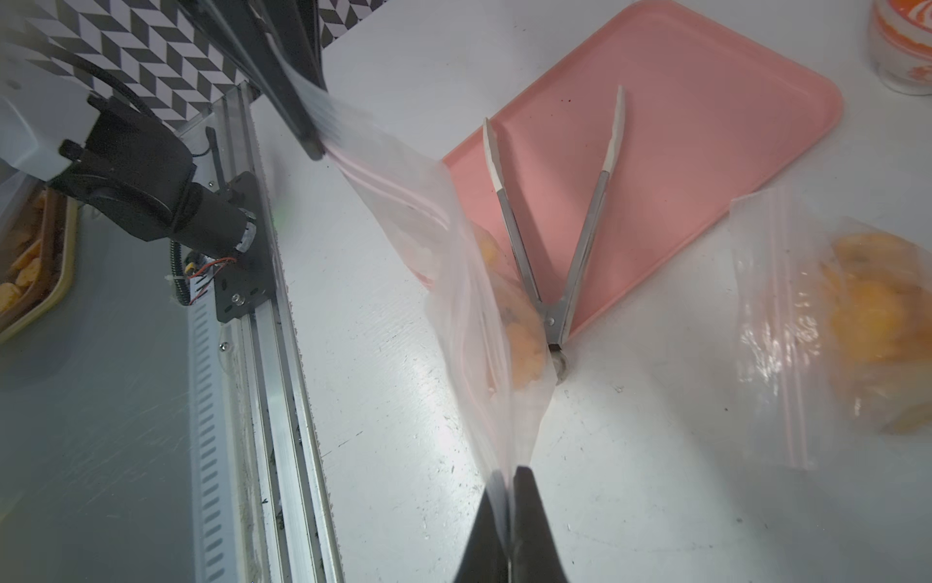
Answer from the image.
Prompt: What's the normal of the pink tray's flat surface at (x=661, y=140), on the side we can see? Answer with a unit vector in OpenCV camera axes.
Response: [-0.32, -0.39, -0.86]

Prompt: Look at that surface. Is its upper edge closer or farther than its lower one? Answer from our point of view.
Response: Farther.

